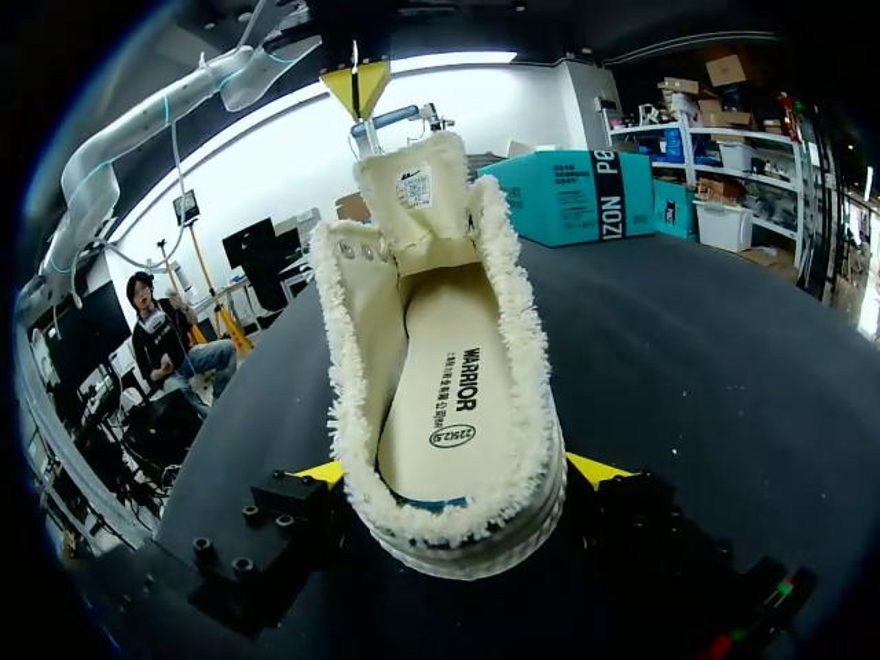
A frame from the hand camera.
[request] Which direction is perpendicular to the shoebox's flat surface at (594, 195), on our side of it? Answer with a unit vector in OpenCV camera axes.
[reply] [0.12, 0.43, -0.89]
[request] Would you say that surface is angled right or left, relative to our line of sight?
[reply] Right
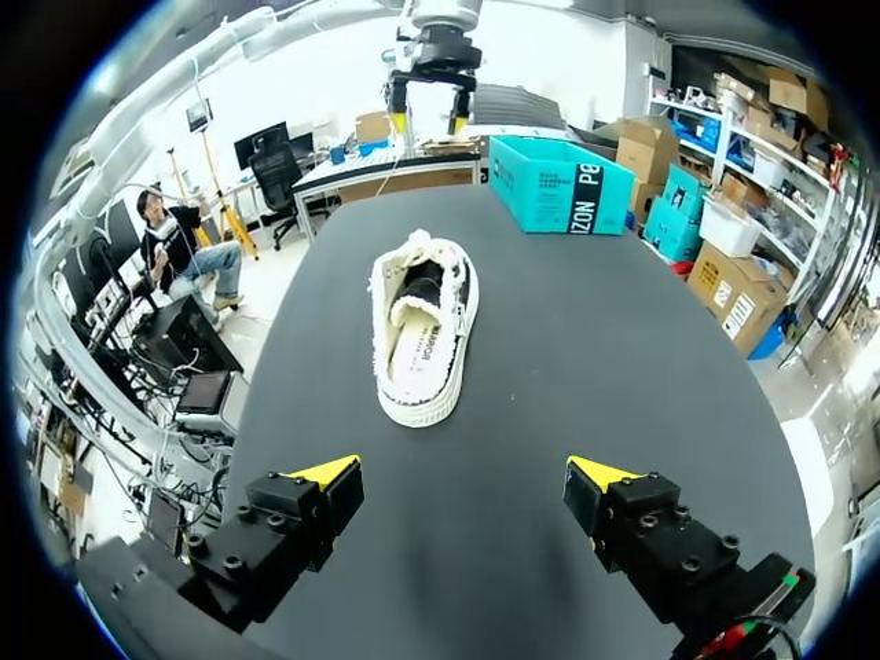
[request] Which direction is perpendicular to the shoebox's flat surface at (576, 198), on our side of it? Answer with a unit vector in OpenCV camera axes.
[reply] [0.05, 0.70, -0.71]
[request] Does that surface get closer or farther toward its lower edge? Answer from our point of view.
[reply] Farther
